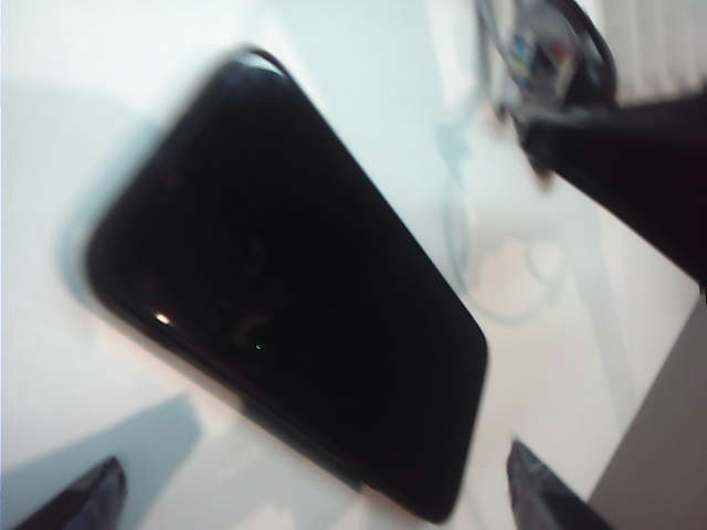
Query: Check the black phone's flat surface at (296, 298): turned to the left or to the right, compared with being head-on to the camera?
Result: to the right
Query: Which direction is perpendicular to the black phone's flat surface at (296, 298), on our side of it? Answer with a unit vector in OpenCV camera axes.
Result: (0.77, -0.05, -0.63)
